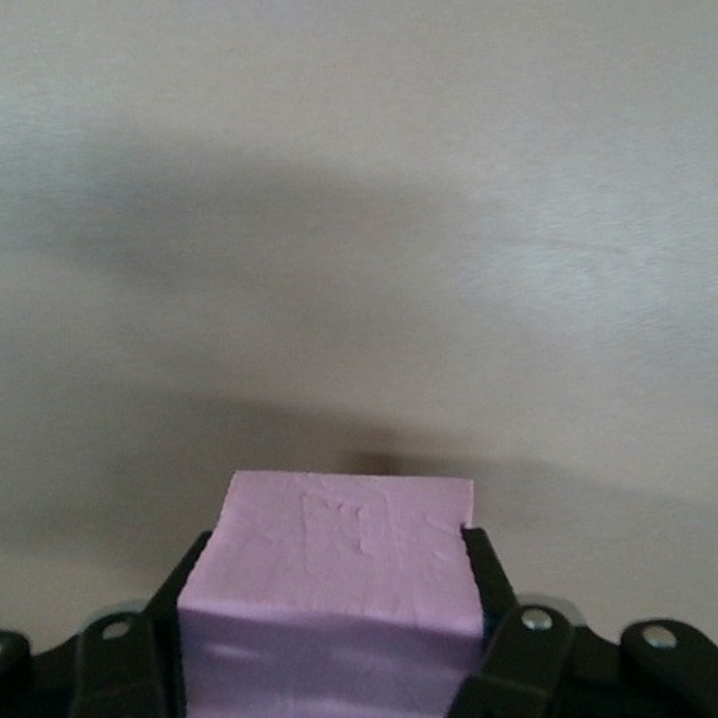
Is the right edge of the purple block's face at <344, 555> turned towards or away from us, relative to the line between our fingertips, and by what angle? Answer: Away from us by 3 deg.
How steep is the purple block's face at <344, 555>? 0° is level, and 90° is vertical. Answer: 86 deg.
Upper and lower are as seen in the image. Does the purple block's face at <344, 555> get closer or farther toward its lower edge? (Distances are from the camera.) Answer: Closer.
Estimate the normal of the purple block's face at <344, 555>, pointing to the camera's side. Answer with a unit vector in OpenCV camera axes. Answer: x=0.02, y=-0.96, z=-0.27
